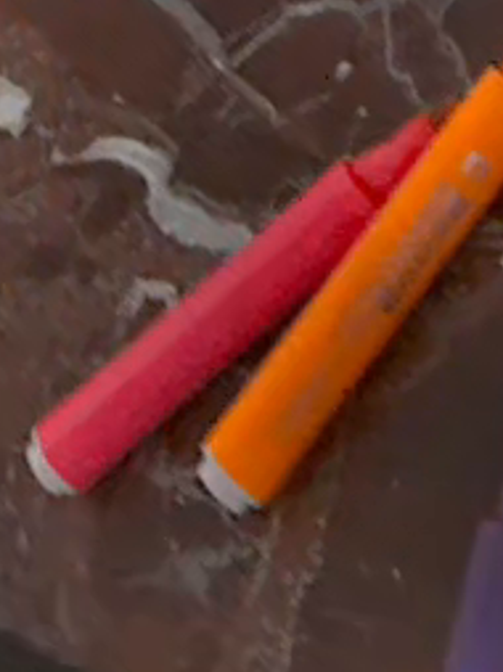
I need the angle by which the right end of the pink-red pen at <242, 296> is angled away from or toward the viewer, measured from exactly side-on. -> toward the viewer by 23°
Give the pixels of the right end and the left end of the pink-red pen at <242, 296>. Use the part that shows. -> <436, 121> and <38, 481>
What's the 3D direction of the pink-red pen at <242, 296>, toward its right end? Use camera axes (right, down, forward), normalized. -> x=0.73, y=-0.57, z=-0.39
